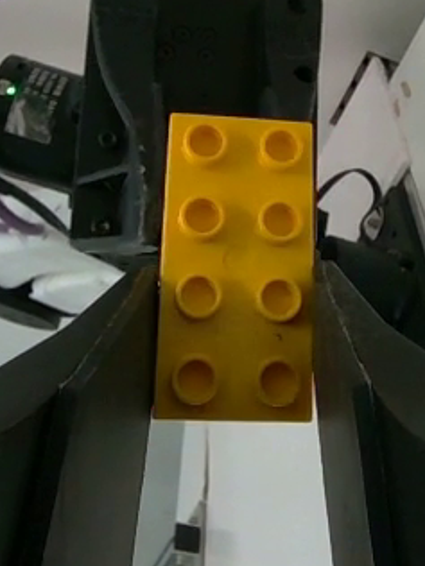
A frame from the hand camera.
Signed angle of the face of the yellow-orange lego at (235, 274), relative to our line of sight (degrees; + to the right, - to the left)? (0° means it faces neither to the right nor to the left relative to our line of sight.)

3

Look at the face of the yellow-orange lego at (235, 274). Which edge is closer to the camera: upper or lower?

The lower edge

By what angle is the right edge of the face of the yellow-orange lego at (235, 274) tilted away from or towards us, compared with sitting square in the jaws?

6 degrees away from us

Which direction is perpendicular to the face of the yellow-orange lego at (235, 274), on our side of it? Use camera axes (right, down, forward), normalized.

x=0.02, y=-0.22, z=-0.98

